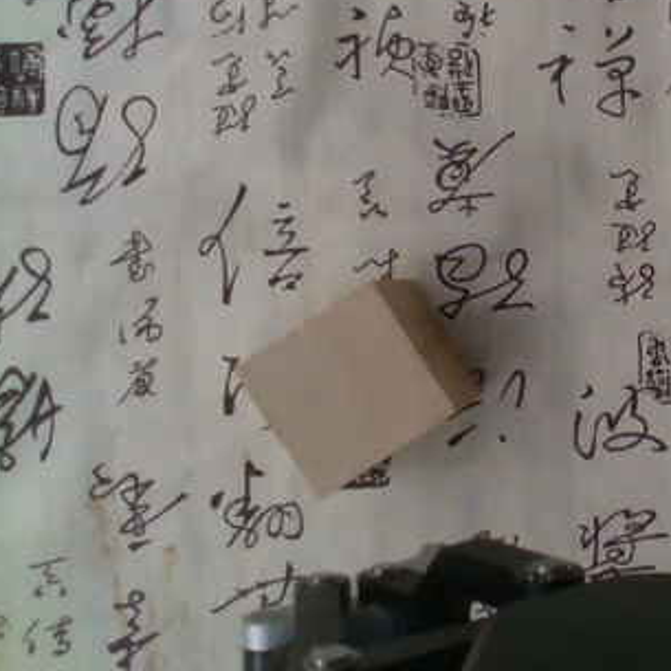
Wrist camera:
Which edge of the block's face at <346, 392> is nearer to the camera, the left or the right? Right
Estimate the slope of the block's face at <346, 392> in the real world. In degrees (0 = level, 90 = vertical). 3 degrees
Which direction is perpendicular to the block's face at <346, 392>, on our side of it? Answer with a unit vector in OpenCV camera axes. [-0.24, 0.10, -0.97]
